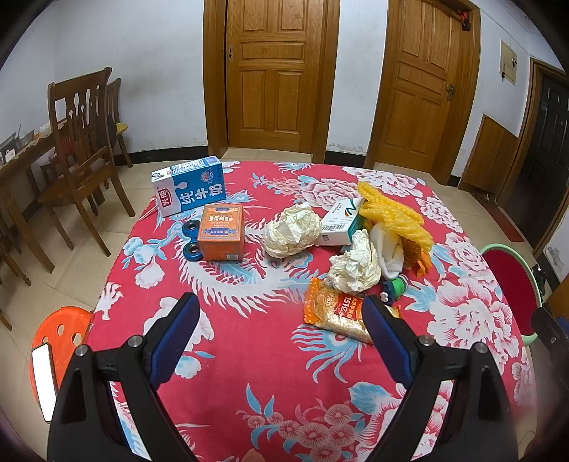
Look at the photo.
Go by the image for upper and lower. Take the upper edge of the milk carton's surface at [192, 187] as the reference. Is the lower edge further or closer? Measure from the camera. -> further
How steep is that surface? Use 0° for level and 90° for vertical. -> 89°
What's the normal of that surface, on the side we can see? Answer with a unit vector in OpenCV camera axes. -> x=0.50, y=0.58, z=-0.64
